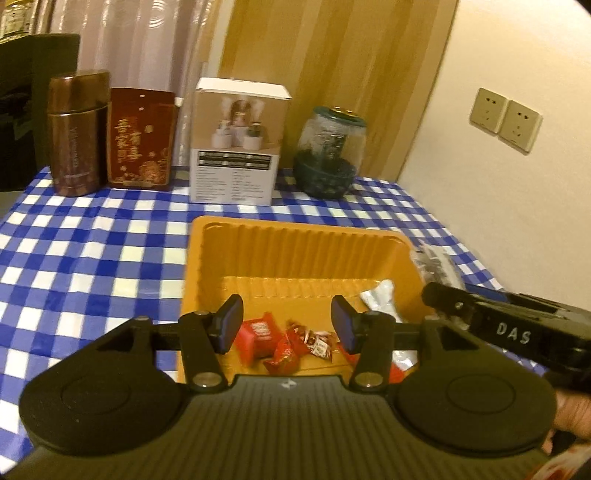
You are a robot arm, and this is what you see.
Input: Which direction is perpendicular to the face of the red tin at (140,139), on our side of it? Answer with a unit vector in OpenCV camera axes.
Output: (0.28, 0.63, -0.73)
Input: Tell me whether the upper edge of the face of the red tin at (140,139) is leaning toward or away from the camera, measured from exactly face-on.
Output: toward
